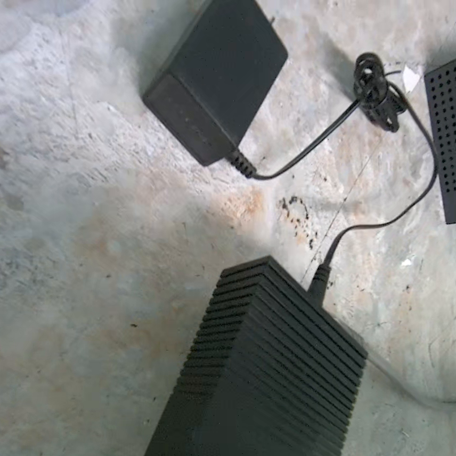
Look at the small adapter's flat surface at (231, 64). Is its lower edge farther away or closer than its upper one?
Closer
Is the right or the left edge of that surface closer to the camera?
The left edge
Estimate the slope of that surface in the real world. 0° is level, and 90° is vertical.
1 degree
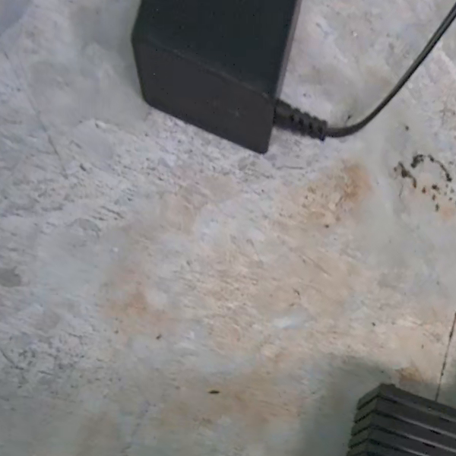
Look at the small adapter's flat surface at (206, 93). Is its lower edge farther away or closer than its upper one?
Farther away
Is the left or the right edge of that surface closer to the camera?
The right edge
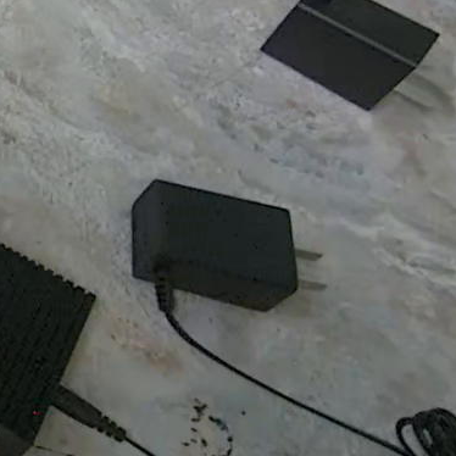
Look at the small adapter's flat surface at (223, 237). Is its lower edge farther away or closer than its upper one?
Closer
